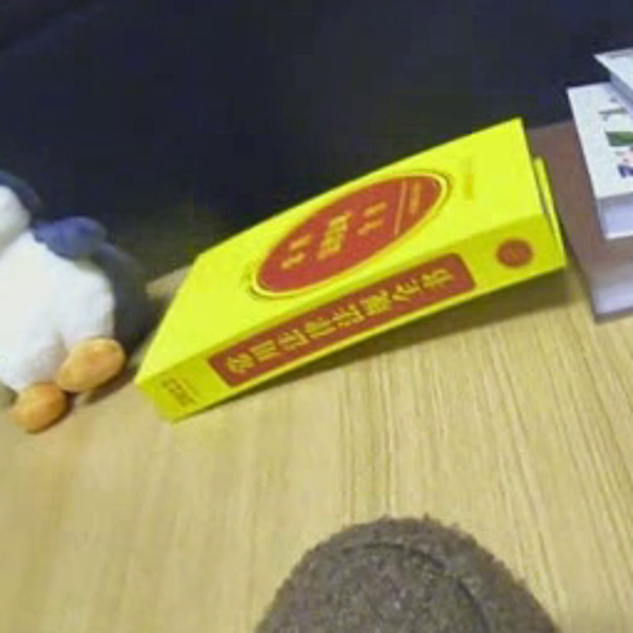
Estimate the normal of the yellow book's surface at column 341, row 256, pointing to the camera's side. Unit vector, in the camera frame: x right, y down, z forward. [-0.54, -0.72, -0.43]
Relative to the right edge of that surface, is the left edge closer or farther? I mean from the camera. Farther.
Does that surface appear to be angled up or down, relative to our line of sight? Up.
